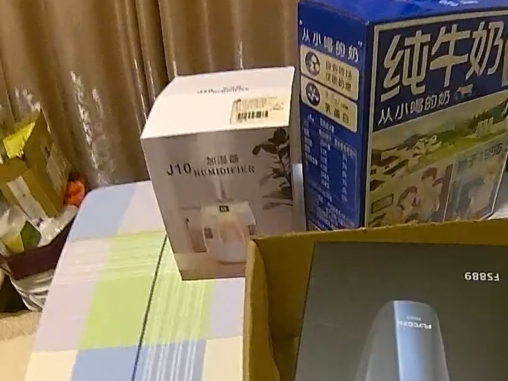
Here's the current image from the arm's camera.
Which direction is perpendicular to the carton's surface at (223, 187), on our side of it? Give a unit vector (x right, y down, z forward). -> x=-0.08, y=0.59, z=-0.80
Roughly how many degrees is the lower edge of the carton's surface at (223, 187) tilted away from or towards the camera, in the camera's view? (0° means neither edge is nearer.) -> 36° away from the camera
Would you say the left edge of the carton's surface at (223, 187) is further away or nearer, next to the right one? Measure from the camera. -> further away
